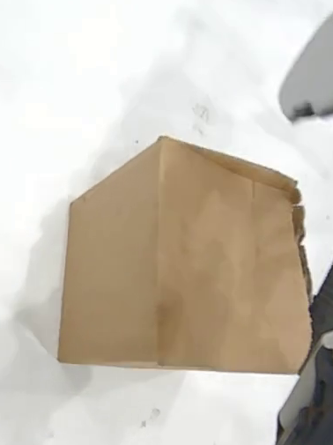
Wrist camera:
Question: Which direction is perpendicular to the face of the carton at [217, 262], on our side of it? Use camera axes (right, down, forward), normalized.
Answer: [0.60, -0.28, -0.75]

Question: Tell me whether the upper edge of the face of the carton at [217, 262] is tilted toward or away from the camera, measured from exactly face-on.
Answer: away

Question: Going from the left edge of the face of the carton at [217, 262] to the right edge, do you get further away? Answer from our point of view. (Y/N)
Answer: Y

